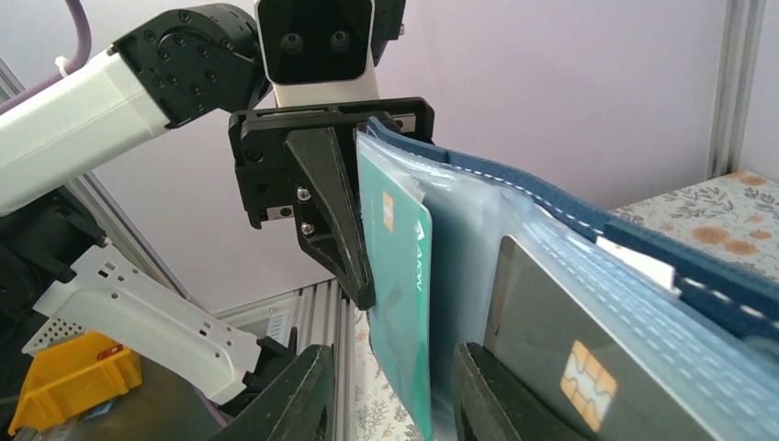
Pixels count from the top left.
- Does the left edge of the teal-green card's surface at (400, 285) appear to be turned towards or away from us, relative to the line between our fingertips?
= Away from us
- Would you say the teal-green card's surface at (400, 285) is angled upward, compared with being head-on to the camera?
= Nope
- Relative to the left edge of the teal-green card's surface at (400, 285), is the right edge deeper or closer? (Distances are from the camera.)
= Closer
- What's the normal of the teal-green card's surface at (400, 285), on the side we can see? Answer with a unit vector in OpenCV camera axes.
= (-0.93, 0.19, -0.32)
